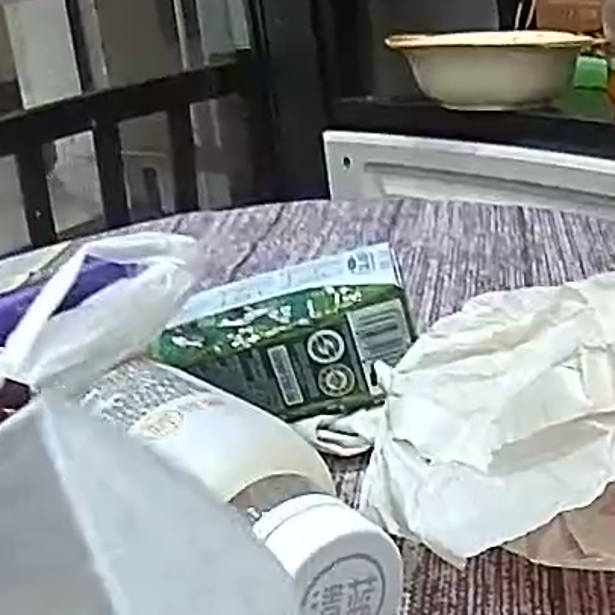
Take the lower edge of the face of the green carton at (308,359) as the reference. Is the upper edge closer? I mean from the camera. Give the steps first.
Normal (right, down, forward): (-0.02, 0.32, -0.95)
Result: Yes
